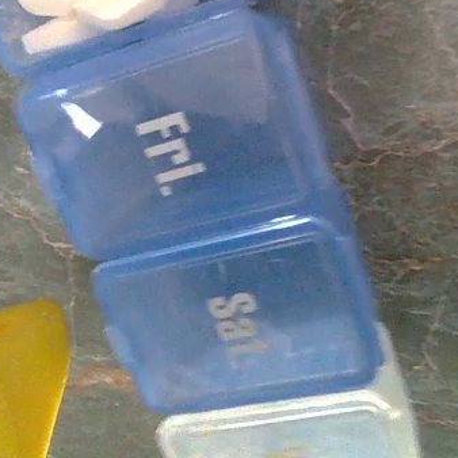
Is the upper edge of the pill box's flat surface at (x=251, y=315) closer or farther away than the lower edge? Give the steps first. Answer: Normal (right, down, forward): x=-0.19, y=0.49, z=-0.85
Result: Closer.
